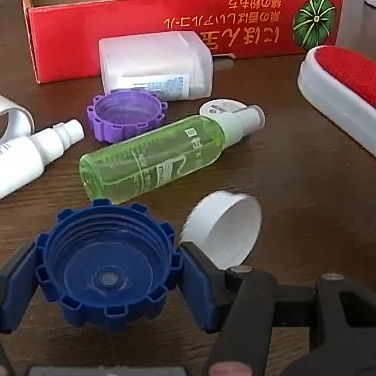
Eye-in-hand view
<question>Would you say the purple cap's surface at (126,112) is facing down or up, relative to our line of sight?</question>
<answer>Up</answer>
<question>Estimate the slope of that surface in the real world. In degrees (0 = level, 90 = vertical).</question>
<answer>8°</answer>
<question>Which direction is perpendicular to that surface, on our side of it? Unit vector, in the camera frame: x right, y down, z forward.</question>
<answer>x=0.09, y=-0.66, z=-0.75</answer>
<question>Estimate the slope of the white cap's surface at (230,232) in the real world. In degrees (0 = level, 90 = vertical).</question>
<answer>79°</answer>
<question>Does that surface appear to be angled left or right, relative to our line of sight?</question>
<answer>Right</answer>
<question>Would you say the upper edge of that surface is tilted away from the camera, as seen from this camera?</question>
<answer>Nope</answer>
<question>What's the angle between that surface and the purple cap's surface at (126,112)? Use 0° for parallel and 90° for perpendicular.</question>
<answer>72°</answer>
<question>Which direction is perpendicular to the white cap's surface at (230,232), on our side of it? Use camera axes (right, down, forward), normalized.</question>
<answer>x=0.65, y=0.37, z=-0.66</answer>
